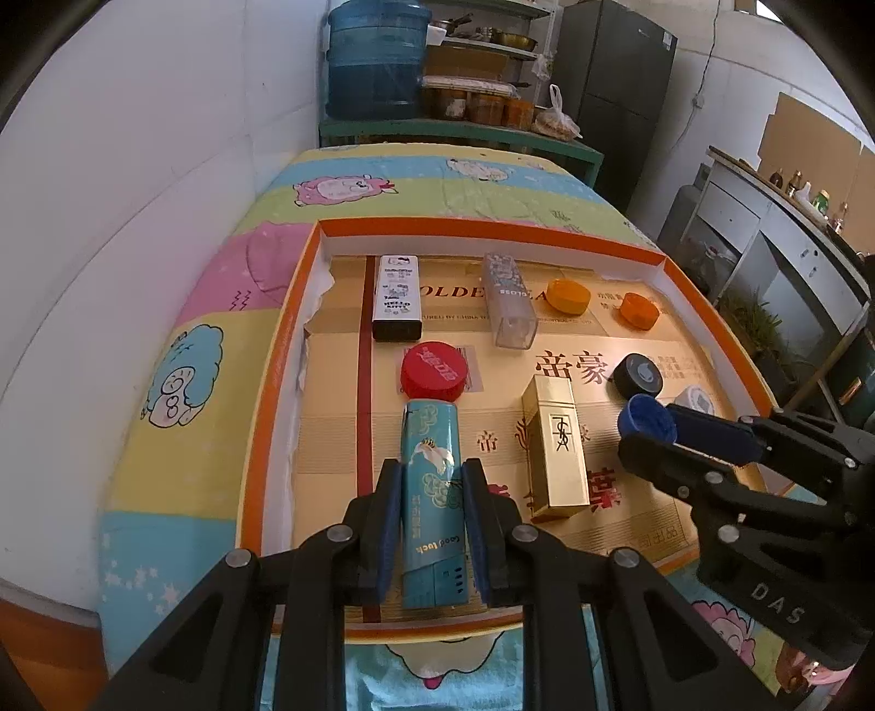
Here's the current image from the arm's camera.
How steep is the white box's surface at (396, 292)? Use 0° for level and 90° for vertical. 5°
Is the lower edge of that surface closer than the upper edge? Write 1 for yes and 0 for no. 1
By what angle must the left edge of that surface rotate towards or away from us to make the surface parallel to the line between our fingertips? turn it 4° away from us
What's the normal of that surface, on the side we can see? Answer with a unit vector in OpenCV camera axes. (0.09, -0.74, -0.67)
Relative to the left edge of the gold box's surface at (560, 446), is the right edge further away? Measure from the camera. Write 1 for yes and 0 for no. 1
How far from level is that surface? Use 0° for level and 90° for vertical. 5°
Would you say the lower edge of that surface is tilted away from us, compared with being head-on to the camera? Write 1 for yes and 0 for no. 0
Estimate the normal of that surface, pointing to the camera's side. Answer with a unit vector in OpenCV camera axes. (0.08, -0.62, -0.78)
